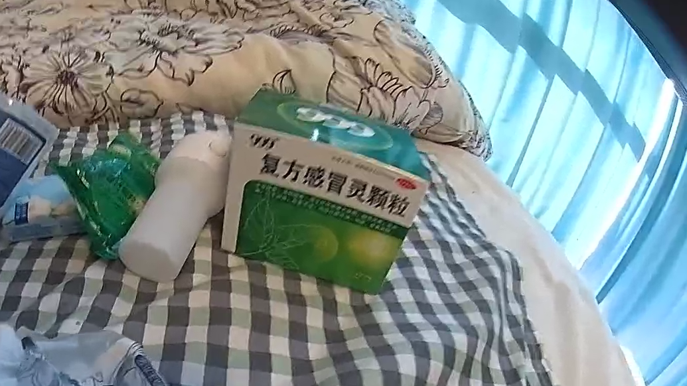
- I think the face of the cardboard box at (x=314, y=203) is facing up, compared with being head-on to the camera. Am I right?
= no
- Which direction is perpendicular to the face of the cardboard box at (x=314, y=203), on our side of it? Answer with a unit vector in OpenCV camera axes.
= [-0.01, 0.41, -0.91]
